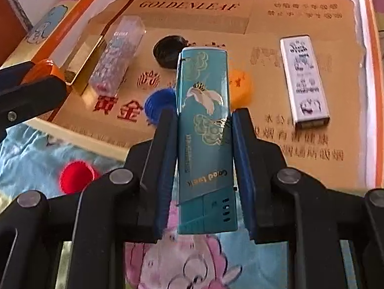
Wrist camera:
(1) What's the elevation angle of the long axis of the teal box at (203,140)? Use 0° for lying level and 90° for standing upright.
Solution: 13°
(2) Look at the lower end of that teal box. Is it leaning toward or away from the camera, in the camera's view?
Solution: toward the camera
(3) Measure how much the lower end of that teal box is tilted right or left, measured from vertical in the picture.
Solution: right by 4°
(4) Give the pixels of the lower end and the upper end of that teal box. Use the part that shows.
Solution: (210,233) and (197,47)
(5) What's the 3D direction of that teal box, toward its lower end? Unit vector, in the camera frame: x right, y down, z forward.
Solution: (0.05, 0.97, -0.26)
